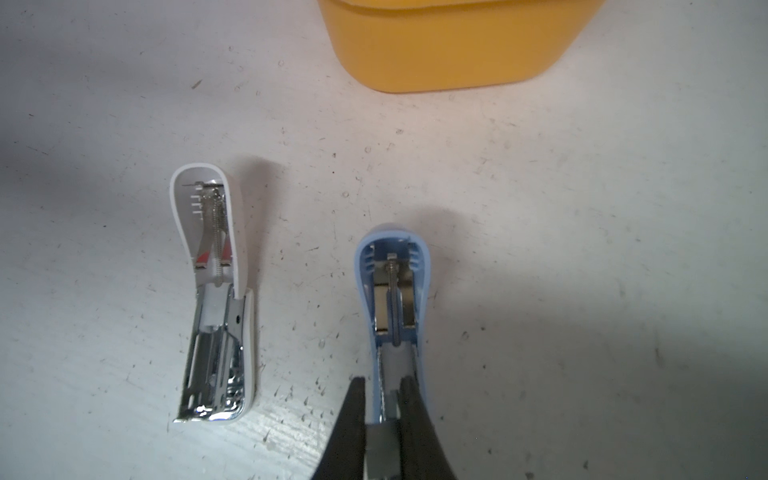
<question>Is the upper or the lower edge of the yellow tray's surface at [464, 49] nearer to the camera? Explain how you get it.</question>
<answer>Normal (right, down, forward): [0.07, 1.00, -0.05]
Result: Upper</answer>
